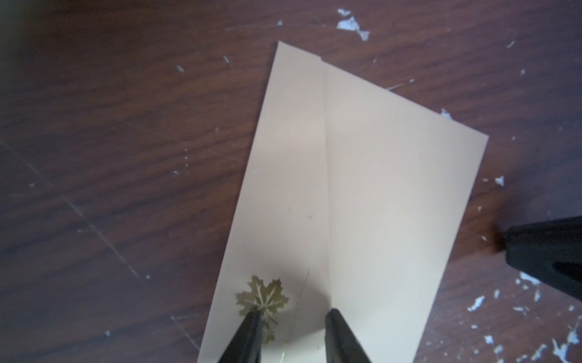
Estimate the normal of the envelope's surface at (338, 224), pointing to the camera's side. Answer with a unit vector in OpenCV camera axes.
x=0.15, y=0.07, z=-0.99
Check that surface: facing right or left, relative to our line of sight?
Right
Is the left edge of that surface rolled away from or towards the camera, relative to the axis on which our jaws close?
Towards
